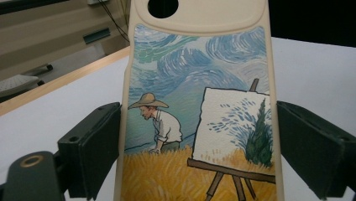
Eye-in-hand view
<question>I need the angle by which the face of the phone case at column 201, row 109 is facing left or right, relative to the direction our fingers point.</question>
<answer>Left by 1°.</answer>
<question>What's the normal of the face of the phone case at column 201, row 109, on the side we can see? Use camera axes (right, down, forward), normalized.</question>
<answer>(-0.02, -0.18, -0.98)</answer>
